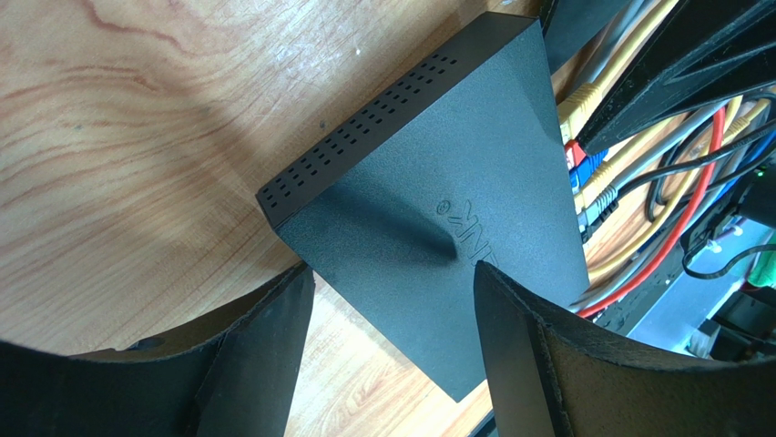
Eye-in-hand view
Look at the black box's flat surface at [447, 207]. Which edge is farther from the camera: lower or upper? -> The lower edge.
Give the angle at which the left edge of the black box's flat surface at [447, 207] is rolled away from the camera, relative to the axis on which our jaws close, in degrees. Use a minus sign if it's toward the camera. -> -27
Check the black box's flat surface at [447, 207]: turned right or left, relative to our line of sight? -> Right.
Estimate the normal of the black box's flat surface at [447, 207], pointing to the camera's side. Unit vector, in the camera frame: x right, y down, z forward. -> [0.44, 0.47, -0.76]
